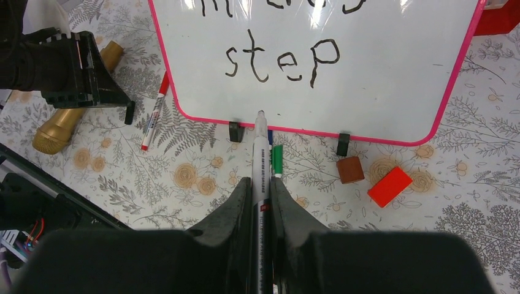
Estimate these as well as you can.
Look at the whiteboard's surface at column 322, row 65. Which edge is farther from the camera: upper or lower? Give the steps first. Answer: Normal (right, down, forward): [-0.32, 0.56, -0.77]
Result: lower
